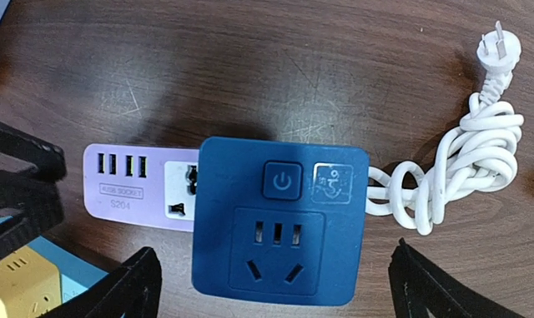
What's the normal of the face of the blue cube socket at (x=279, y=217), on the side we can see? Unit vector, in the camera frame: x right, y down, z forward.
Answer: (-0.07, -0.01, -1.00)
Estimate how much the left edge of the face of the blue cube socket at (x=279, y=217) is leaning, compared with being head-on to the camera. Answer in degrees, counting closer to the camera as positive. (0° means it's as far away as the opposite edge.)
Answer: -2
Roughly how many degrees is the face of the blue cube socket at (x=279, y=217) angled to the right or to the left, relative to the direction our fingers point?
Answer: To the left by 3 degrees
